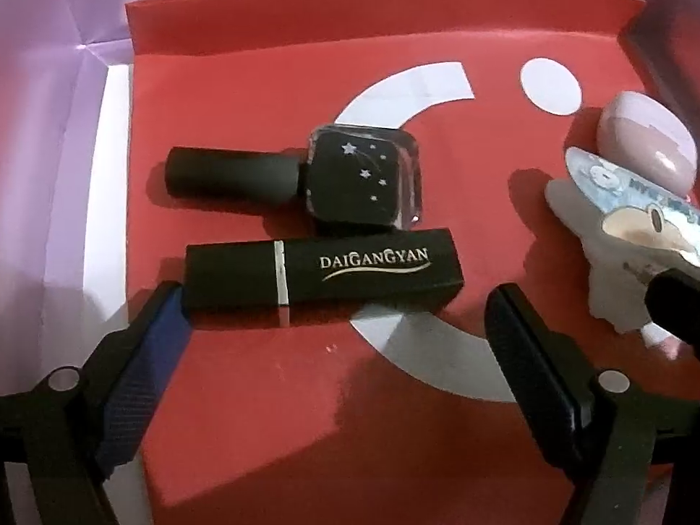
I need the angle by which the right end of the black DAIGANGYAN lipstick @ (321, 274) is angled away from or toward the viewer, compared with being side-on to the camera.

away from the viewer by 7°

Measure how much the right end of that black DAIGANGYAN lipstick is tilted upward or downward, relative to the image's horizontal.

upward by 4°

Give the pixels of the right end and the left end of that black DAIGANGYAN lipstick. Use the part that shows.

(462, 261) and (179, 279)

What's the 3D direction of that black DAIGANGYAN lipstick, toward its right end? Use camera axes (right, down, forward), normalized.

[0.98, -0.07, 0.18]

